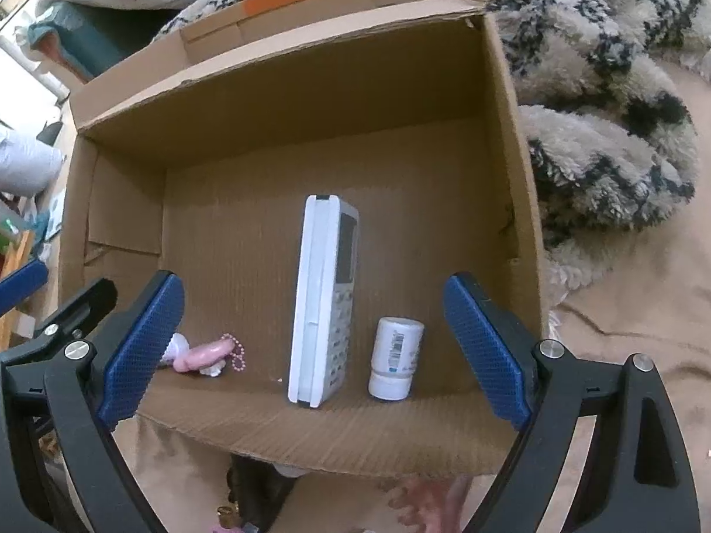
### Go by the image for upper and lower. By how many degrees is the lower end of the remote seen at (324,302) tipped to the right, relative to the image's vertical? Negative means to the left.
-7

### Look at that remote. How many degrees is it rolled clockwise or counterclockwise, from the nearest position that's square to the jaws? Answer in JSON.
{"direction": "CW", "degrees": 7}

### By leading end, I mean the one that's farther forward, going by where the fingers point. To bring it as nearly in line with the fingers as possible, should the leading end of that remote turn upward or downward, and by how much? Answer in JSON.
{"turn": "down", "degrees": 60}

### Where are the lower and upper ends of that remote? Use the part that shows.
(311,408) and (336,195)

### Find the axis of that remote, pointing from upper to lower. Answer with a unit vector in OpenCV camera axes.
[-0.10, 0.99, -0.04]

